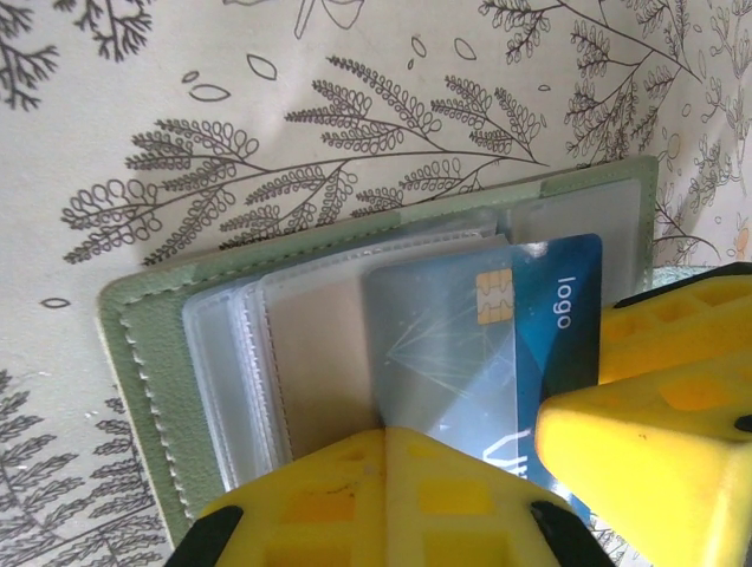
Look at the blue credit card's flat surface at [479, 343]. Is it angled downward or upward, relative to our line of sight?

Down.

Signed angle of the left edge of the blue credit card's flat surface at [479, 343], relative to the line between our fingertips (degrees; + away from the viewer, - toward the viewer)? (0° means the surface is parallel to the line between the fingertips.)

-15

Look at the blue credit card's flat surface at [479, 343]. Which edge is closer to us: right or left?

Left.

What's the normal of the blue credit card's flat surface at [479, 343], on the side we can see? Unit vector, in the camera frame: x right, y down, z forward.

x=0.25, y=0.24, z=-0.94

